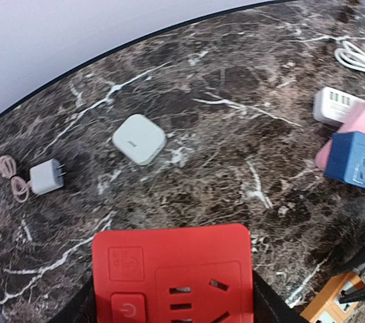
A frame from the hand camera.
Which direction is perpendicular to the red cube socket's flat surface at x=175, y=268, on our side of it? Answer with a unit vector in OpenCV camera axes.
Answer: (0.06, -0.27, -0.96)
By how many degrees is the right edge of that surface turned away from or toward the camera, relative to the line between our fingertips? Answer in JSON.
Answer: {"direction": "away", "degrees": 2}
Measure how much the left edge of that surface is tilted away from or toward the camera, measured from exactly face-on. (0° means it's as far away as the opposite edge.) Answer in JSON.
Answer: {"direction": "toward", "degrees": 2}
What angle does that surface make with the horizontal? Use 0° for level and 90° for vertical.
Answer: 7 deg.
